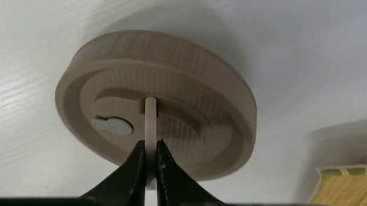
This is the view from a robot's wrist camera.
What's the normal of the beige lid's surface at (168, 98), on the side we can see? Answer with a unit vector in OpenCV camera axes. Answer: [-0.14, 0.73, -0.67]
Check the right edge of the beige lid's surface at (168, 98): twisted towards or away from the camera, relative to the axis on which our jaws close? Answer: Towards
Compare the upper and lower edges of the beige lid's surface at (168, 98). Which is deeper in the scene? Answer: Lower
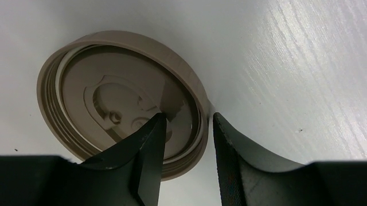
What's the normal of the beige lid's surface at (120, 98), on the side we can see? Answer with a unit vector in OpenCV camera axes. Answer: [-0.17, 0.58, -0.79]
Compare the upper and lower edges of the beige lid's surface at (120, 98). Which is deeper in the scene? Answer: Lower
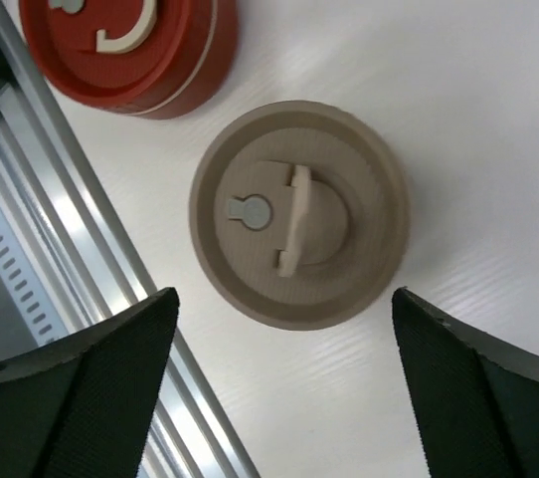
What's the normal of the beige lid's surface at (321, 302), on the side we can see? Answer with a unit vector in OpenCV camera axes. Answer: [-0.31, 0.08, -0.95]
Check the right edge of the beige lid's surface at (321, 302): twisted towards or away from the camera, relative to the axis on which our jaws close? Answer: Towards
